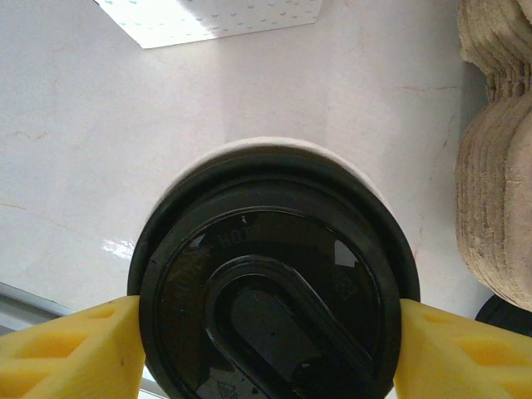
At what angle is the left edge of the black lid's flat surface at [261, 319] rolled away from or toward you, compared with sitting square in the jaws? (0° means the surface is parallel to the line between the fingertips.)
4° away from me
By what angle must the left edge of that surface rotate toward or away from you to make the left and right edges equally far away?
turn it 6° toward me
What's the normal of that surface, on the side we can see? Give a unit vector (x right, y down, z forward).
[-0.08, 0.03, -1.00]
